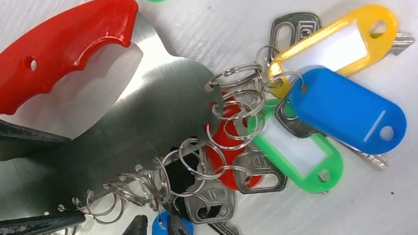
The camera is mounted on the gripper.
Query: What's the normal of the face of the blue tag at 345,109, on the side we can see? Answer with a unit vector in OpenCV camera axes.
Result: [-0.10, -0.04, -0.99]
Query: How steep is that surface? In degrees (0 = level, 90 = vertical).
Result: 5°
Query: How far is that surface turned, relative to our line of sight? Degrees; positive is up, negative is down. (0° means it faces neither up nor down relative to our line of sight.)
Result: 3
